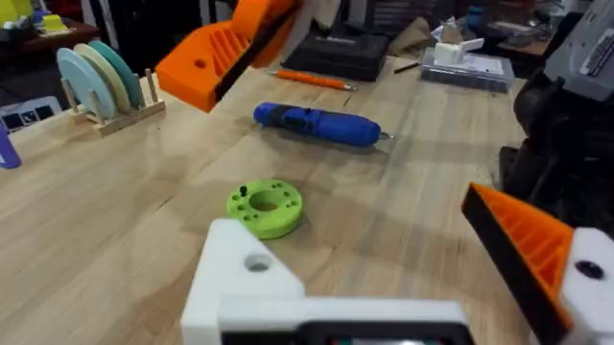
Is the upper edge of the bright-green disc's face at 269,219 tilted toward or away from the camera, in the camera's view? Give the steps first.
Normal (right, down, forward): (0.05, -0.80, -0.59)
Result: Away from the camera
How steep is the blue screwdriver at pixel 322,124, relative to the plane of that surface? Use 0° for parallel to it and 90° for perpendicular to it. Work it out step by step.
Ends: right 391,138; left 254,110
Axis, left to right (right, down, forward): (0.93, 0.23, -0.29)
Other normal: (0.05, -0.80, -0.59)
Result: 2°
